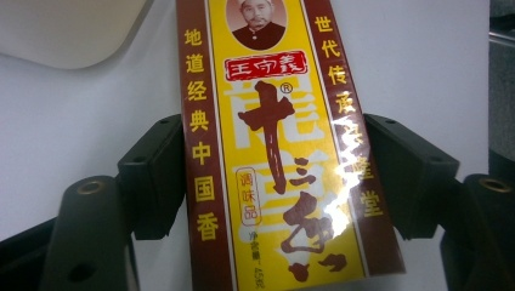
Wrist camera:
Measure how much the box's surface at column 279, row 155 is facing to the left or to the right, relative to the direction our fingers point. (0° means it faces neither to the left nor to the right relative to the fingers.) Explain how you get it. Normal (right, down, forward): x=0.00, y=-0.31, z=-0.95
Fingers: x=0.00, y=-0.30, z=0.95
Result: 0°
